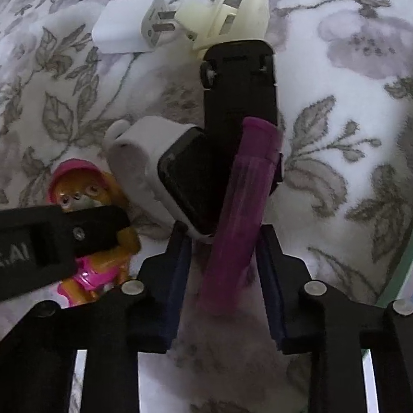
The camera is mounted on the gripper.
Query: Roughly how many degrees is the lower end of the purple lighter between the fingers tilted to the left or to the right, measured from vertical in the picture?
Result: 15 degrees left
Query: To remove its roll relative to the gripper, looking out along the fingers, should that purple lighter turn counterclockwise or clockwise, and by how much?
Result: turn it 15 degrees CCW
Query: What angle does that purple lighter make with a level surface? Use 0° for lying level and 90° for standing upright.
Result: 14 degrees
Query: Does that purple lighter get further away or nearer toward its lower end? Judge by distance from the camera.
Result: further away
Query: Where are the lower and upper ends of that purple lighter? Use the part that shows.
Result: (x=214, y=314) and (x=266, y=120)
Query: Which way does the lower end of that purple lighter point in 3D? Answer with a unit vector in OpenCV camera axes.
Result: x=-0.25, y=0.96, z=0.13
